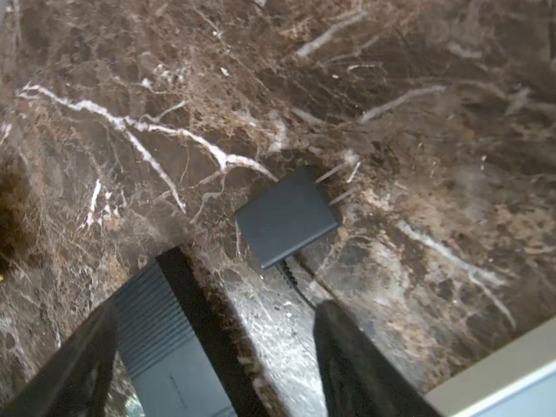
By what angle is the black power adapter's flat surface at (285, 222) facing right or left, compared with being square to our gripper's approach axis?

left by 31°

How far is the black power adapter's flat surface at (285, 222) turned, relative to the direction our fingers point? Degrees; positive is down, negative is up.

-30

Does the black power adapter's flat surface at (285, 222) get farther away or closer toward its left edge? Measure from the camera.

farther away

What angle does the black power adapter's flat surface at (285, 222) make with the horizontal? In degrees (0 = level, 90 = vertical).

1°

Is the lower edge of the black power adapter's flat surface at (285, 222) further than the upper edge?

yes

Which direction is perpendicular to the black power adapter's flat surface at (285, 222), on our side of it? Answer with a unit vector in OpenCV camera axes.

x=-0.28, y=0.12, z=-0.95

